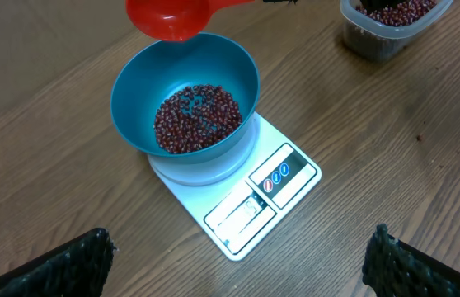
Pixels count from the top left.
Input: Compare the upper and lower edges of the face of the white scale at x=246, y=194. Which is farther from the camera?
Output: the upper edge
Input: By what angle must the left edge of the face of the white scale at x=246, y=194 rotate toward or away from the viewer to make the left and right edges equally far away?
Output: turn it 1° toward the viewer
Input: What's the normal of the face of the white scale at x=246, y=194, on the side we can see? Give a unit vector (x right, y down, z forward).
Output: [-0.07, -0.38, -0.92]
